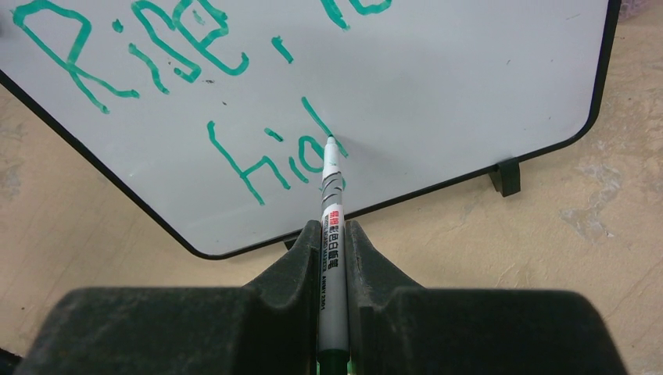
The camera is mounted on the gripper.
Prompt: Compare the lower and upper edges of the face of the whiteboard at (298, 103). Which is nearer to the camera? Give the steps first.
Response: Normal (right, down, forward): [0.09, 0.66, -0.75]
Result: Upper

